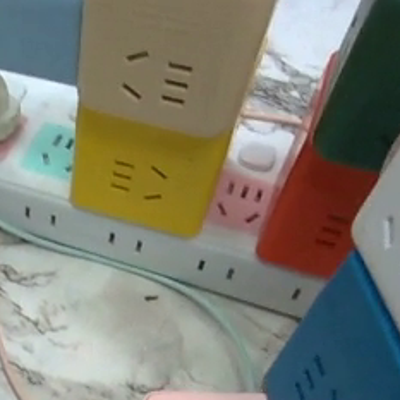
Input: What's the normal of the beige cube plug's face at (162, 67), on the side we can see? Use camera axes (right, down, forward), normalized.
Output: [-0.20, 0.57, -0.79]
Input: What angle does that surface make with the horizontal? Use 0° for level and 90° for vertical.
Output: 85 deg
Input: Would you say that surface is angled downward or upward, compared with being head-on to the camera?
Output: downward
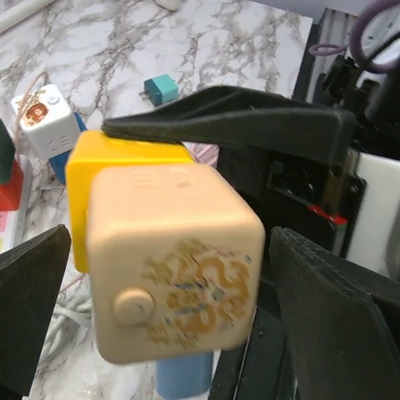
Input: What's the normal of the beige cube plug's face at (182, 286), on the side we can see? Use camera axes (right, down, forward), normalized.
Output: [0.21, 0.36, -0.91]
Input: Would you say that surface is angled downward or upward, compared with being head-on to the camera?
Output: downward
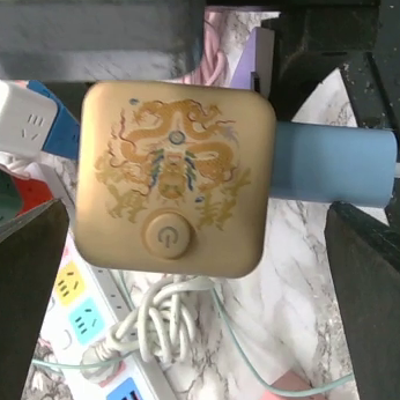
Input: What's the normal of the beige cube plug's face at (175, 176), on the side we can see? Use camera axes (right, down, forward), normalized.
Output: [-0.03, 0.14, -0.99]
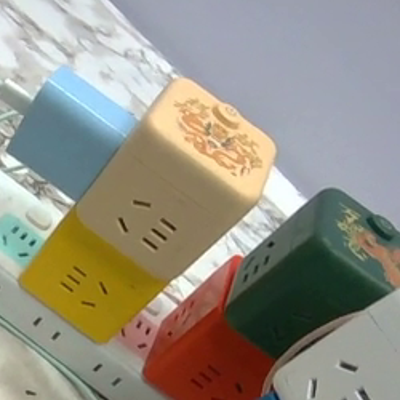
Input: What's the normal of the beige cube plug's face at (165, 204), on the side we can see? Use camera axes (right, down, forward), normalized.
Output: [-0.21, 0.47, -0.86]
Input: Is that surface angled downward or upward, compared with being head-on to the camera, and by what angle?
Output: downward by 29 deg
